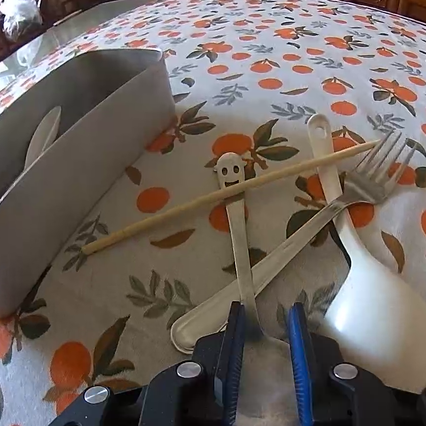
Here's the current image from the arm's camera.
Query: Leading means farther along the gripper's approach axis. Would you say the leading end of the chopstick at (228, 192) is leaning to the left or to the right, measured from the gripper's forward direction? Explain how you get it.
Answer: Ends: right (379, 143); left (81, 251)
Axis, left to right (right, down, forward): [0.93, -0.35, 0.07]
Fingers: [0.17, -0.17, 0.97]
Result: right
